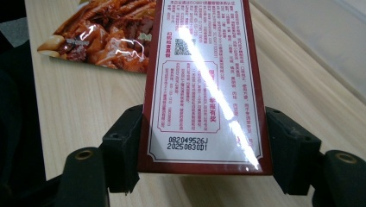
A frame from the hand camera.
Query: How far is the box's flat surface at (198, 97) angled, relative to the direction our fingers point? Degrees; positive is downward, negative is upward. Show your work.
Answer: Normal (right, down, forward): [-0.01, -0.41, -0.91]
Fingers: [-0.01, -0.31, 0.95]
Result: -42
